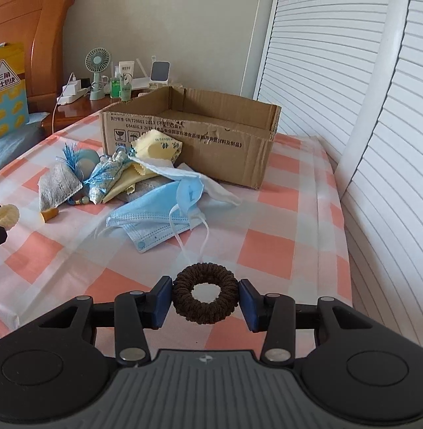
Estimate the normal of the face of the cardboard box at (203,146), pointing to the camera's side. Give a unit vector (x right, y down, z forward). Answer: x=-0.27, y=0.60, z=-0.75
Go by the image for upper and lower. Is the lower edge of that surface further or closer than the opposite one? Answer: Further
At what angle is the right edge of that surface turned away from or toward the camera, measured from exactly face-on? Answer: Toward by 18 degrees
